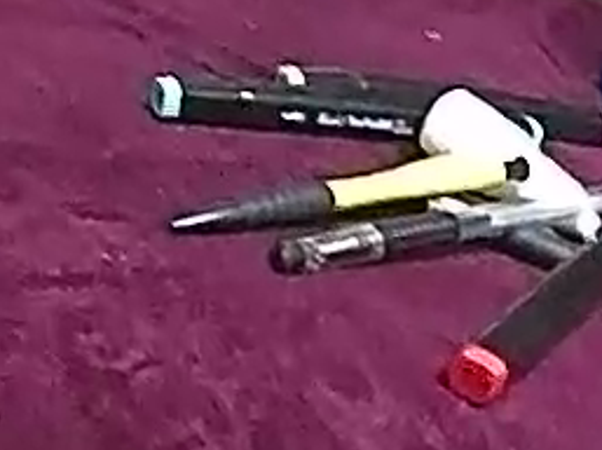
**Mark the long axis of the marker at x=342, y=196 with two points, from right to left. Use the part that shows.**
x=513, y=165 and x=172, y=232

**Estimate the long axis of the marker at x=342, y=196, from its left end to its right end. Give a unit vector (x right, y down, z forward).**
x=0.80, y=-0.19, z=0.56

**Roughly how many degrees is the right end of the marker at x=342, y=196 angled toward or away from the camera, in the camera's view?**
away from the camera by 37 deg

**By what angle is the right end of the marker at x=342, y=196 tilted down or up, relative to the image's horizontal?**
up by 11 deg

